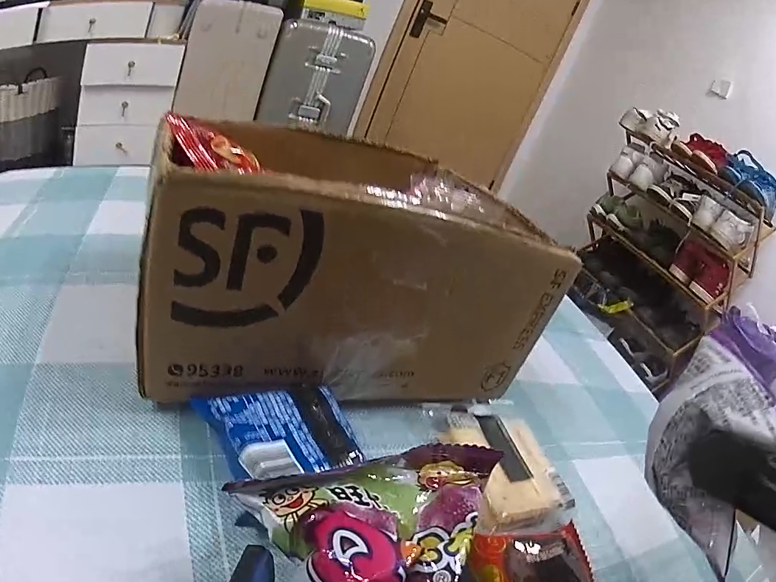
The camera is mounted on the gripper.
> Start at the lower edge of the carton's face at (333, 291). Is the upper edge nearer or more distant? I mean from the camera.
Nearer
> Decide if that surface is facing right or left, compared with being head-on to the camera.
Right
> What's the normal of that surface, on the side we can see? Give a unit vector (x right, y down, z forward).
(0.35, 0.51, -0.79)
